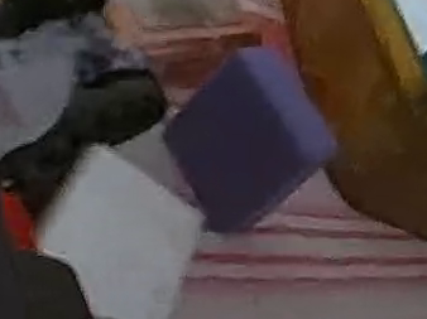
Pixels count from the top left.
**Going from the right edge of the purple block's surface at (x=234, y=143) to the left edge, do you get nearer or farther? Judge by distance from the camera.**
Farther.

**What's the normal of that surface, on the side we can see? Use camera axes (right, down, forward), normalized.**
x=-0.59, y=0.13, z=-0.79

